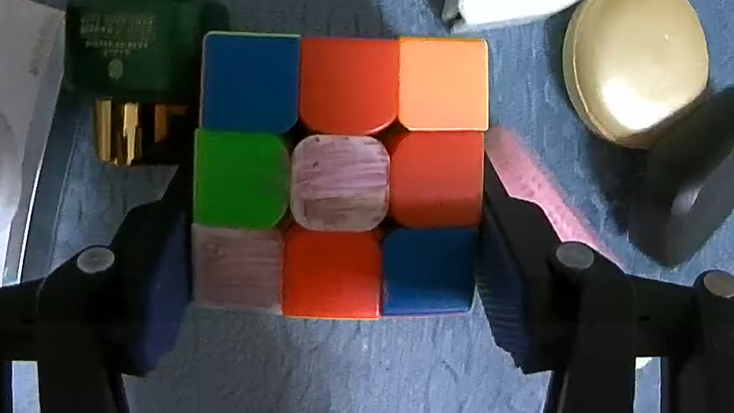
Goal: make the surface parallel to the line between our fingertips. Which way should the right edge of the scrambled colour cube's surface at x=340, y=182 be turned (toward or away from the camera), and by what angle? 0°.
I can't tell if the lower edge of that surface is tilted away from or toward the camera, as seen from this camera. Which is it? Away from the camera.
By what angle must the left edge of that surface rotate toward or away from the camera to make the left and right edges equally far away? Turn it 1° away from the camera.
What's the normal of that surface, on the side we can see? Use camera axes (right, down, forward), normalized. x=0.06, y=0.19, z=-0.98
